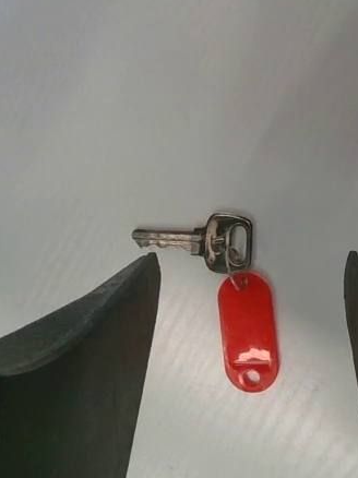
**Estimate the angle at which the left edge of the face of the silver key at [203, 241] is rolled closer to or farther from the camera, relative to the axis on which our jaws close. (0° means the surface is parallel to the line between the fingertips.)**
farther from the camera by 13 deg

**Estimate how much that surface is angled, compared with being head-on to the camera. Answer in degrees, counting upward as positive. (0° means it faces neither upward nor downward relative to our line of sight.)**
-2

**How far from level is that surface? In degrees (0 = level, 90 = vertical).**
2 deg

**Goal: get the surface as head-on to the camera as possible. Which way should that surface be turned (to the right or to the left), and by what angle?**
turn it to the right by 19 deg

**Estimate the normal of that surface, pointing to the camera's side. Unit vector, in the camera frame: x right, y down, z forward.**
[-0.38, 0.02, -0.93]

